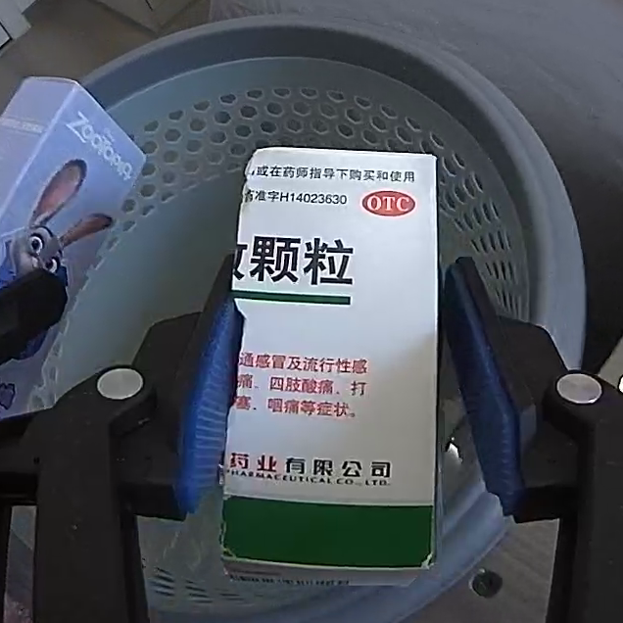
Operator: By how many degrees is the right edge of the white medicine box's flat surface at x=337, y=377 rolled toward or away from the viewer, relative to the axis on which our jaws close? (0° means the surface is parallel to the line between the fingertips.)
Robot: toward by 3 degrees
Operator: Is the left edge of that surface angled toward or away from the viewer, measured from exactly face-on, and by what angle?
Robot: away by 4 degrees
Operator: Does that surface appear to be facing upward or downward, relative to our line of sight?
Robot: up
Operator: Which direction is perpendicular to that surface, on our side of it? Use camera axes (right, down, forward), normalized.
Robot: (-0.10, -0.26, -0.96)
